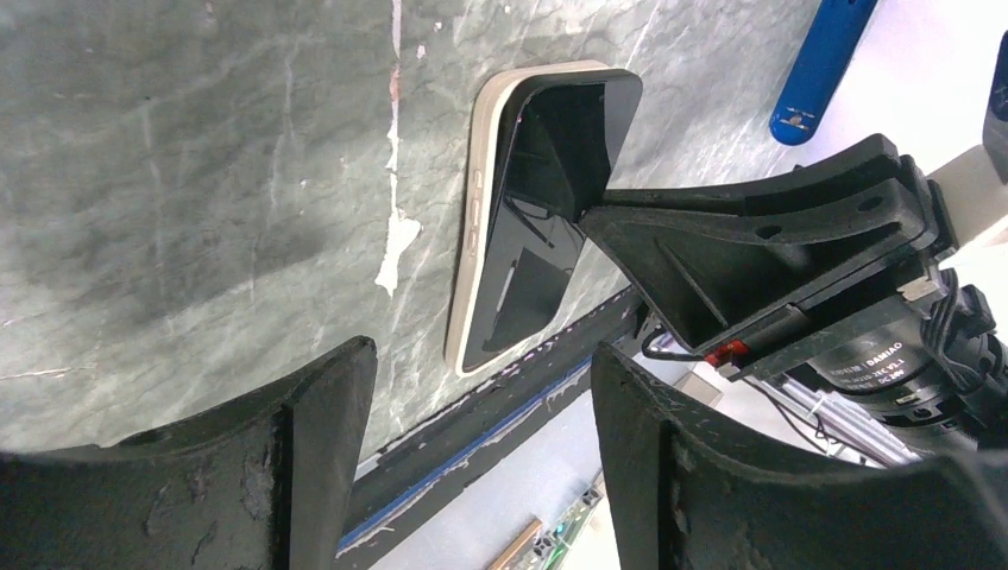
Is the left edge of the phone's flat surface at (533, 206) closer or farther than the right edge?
closer
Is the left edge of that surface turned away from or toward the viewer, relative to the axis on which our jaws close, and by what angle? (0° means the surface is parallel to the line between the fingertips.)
toward the viewer by 42°
